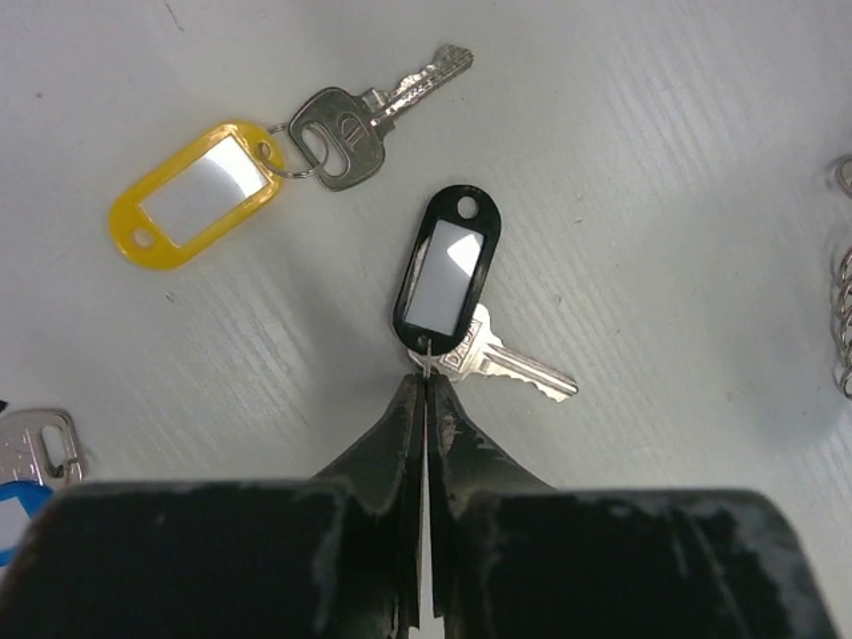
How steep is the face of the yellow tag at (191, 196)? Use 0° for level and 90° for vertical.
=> 5 degrees
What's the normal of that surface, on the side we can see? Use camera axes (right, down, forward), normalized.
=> (0.10, 0.25, -0.96)
